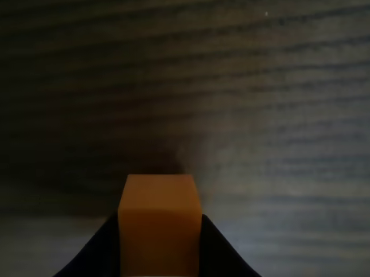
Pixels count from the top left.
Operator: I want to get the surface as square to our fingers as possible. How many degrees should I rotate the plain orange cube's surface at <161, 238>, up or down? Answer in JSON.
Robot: {"turn": "down", "degrees": 20}
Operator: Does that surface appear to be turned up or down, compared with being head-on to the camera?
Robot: down
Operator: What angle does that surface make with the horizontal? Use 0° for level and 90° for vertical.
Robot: 7 degrees
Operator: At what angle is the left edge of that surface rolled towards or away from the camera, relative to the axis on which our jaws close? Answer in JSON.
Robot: {"direction": "towards", "degrees": 5}
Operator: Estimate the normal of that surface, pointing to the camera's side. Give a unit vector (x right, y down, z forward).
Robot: x=0.13, y=0.14, z=-0.98
